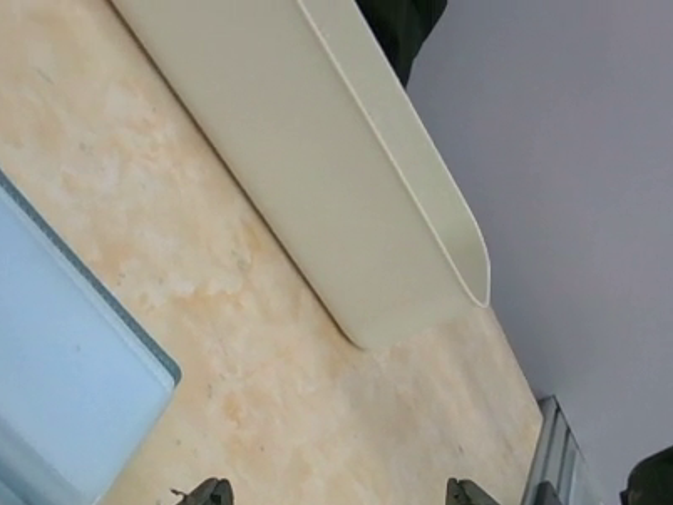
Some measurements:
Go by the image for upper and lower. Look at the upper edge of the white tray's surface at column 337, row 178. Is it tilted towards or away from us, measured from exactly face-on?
Towards.
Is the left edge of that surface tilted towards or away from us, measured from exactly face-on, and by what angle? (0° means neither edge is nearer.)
14 degrees away.
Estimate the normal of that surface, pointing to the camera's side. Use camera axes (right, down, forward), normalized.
[-0.22, 0.46, -0.86]
